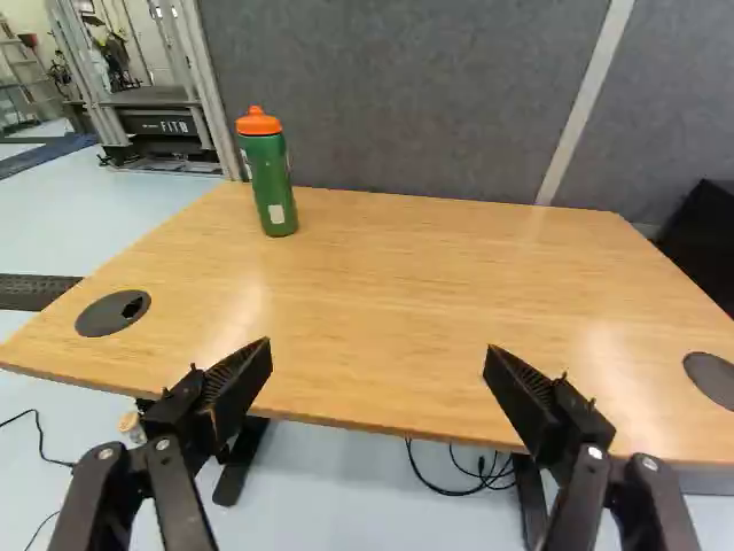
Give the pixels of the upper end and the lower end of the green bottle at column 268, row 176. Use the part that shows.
column 253, row 106 and column 282, row 236
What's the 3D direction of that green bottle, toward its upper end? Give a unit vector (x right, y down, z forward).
x=0.00, y=-0.80, z=-0.60
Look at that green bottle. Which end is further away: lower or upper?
lower
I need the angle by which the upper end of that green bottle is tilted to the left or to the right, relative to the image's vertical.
12° left
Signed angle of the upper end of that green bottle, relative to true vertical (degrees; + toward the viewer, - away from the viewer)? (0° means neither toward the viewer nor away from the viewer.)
-3
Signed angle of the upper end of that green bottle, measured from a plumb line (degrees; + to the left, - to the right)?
0
